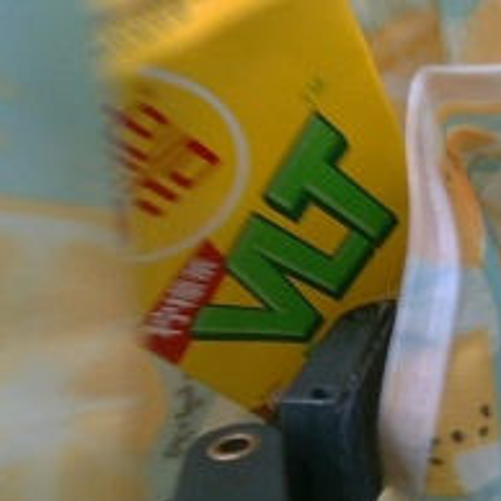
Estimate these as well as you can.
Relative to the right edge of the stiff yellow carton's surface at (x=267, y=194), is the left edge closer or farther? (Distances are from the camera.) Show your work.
Normal (right, down, forward): [0.23, 0.55, -0.81]
Result: closer
